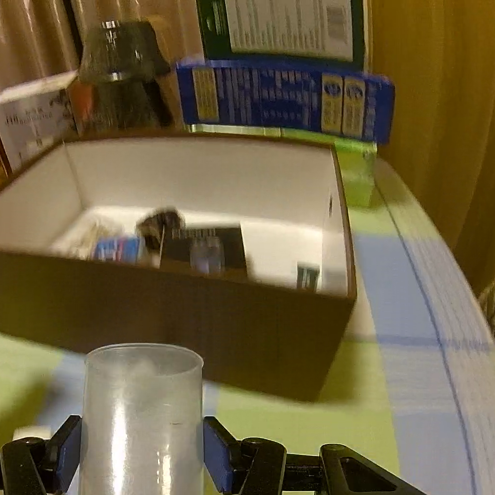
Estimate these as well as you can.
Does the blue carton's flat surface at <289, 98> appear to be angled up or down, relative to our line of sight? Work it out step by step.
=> Normal (right, down, forward): x=-0.15, y=0.58, z=-0.80
Result: down
